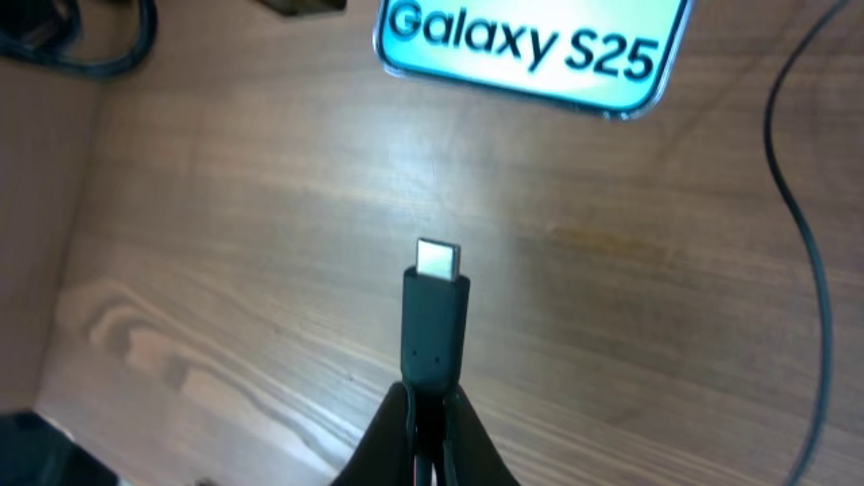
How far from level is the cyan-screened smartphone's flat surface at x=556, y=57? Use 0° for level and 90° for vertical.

16 degrees

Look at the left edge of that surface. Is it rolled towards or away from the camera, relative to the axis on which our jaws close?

away

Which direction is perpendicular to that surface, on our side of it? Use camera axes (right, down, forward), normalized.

x=-0.23, y=0.08, z=-0.97

